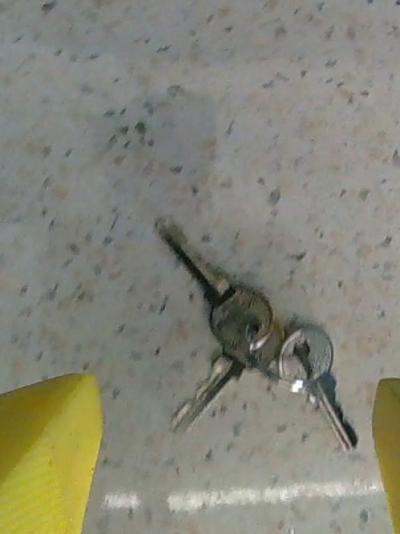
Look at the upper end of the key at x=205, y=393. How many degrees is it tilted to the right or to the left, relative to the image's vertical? 40 deg right.
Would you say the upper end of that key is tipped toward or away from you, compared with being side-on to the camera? Toward.
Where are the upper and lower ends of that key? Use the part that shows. x=235, y=357 and x=174, y=431
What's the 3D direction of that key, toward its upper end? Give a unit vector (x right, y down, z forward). (0.61, -0.76, -0.20)
